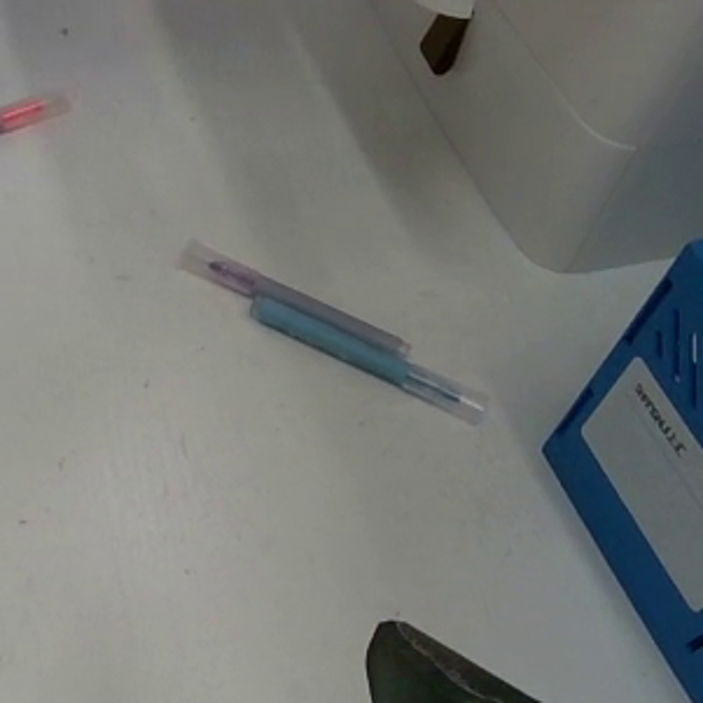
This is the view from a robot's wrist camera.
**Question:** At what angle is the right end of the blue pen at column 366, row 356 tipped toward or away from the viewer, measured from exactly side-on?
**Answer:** 4° toward

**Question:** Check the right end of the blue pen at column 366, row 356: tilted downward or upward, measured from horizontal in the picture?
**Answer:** Down

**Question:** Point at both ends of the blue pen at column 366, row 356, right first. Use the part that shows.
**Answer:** column 484, row 412 and column 251, row 303

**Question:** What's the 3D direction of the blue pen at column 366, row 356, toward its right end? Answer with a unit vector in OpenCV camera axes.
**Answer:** x=0.90, y=0.43, z=-0.08

